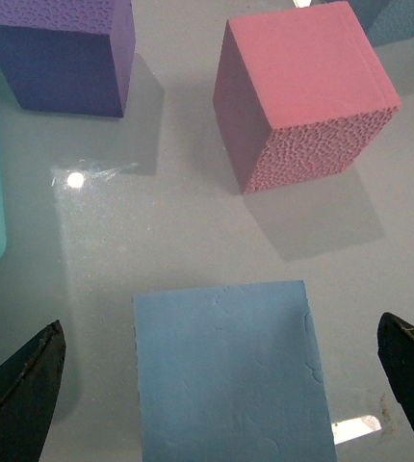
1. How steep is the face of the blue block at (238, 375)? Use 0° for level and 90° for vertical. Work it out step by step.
Normal (right, down, forward): x=0.11, y=-0.38, z=-0.92
Up: x=0.12, y=-0.35, z=-0.93
Result: 2 degrees.
